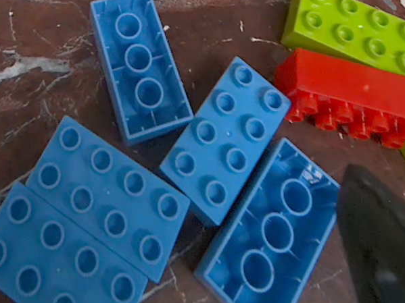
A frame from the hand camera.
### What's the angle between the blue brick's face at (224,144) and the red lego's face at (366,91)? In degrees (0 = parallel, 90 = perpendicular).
1 deg

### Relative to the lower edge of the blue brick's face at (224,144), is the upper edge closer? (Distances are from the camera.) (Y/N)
N

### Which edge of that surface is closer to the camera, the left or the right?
left

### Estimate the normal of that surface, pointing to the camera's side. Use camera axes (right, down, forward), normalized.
x=0.23, y=-0.17, z=-0.96

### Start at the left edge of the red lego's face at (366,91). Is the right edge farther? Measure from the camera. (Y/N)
Y

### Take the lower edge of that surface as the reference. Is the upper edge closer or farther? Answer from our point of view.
farther

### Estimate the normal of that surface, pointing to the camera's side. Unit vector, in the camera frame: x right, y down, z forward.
x=0.24, y=-0.16, z=-0.96

